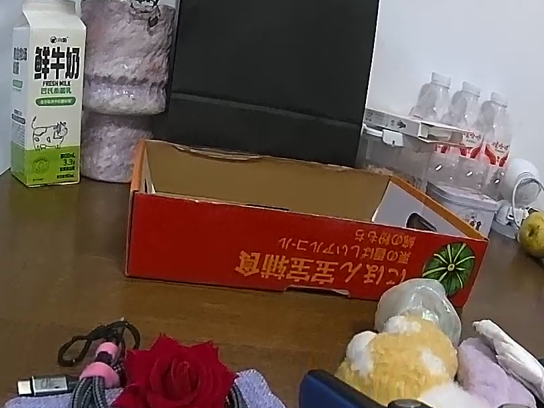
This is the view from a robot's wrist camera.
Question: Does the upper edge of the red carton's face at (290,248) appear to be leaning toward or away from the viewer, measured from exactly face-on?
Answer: Toward the viewer.

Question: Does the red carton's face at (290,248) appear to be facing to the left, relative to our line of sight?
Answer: No.

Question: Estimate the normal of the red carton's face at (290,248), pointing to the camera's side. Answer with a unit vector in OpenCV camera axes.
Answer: [0.20, 0.34, -0.92]

